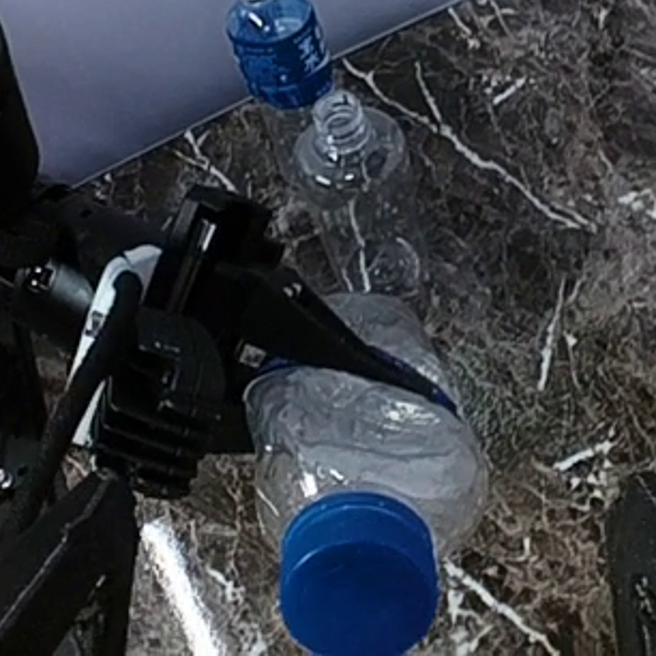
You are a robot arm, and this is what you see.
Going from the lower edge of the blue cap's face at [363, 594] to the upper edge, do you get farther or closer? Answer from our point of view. closer
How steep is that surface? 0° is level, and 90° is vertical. 35 degrees
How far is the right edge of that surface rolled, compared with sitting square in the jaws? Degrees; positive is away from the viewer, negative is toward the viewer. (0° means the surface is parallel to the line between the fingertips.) 2
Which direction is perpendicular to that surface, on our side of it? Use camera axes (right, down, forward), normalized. (-0.03, 0.12, -0.99)
